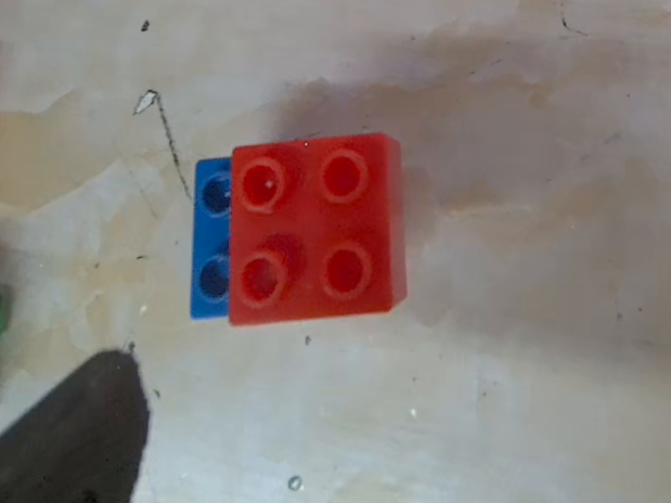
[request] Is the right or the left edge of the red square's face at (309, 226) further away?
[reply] Left.
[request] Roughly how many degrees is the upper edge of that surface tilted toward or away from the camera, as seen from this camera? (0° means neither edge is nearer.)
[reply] 6 degrees toward.
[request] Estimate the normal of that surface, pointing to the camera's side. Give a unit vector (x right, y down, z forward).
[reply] [-0.26, 0.13, -0.96]
